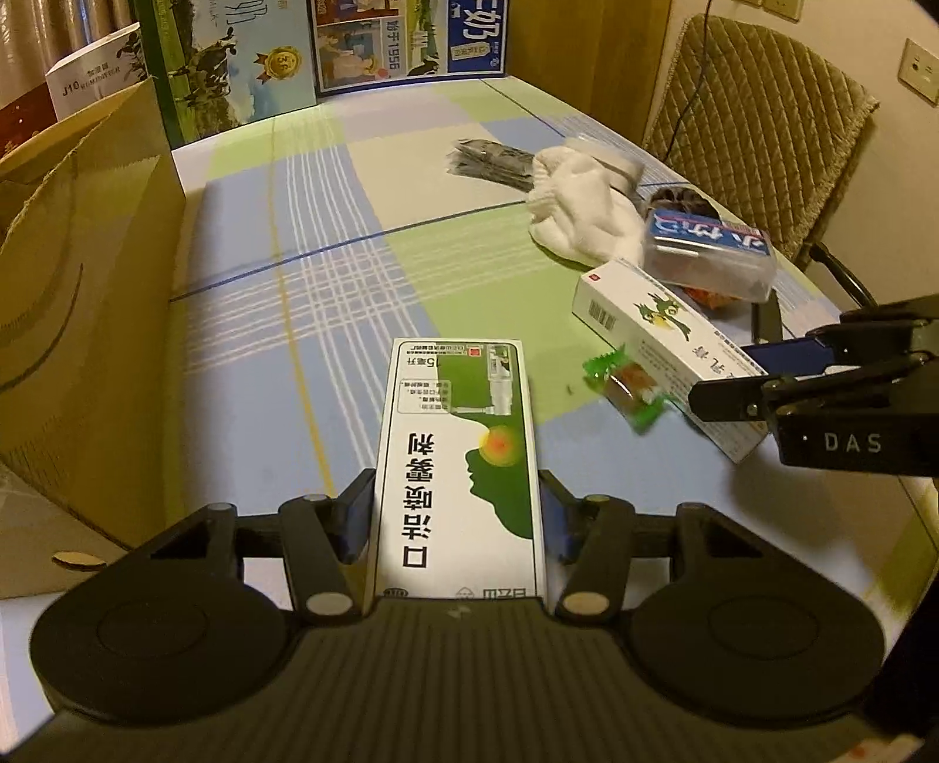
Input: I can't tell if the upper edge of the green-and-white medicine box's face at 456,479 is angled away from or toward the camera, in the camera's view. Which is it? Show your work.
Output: Normal (right, down, forward): x=0.03, y=-0.61, z=-0.79
Result: Away.
